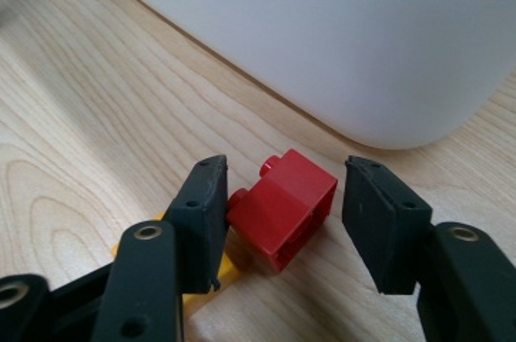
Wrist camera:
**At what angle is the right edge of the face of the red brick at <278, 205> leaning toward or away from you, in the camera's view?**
5 degrees toward me

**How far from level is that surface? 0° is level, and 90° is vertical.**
3 degrees

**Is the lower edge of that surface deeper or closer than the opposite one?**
closer

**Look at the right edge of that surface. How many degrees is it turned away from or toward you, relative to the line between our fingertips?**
7 degrees toward me

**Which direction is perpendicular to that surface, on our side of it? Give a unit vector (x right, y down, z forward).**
(-0.13, -0.49, -0.86)

